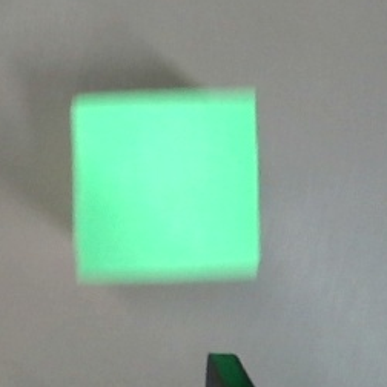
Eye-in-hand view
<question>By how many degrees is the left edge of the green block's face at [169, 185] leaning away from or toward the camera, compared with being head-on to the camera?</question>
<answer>toward by 10°</answer>
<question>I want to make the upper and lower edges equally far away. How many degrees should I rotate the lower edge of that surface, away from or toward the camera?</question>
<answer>turn it toward the camera by 7°</answer>
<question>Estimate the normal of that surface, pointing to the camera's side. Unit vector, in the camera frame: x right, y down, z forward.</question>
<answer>(0.21, 0.14, -0.97)</answer>
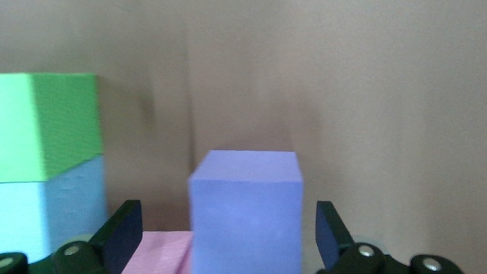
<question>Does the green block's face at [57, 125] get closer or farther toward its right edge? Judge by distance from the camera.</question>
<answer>farther</answer>
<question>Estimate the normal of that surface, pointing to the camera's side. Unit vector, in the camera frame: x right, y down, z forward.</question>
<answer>(0.99, -0.04, -0.11)</answer>
